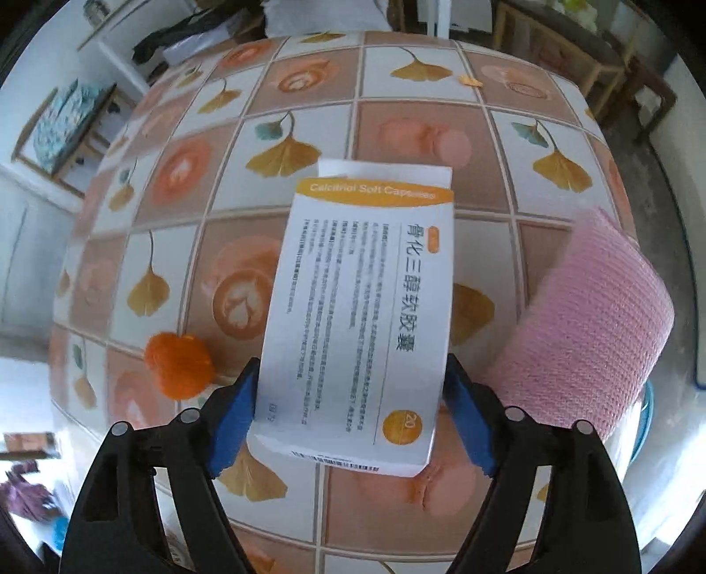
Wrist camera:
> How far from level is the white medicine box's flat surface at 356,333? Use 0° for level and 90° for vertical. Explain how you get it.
Normal (right, down, forward): [-0.11, -0.28, -0.95]
Up: [-0.14, -0.24, -0.96]
Result: 3 degrees
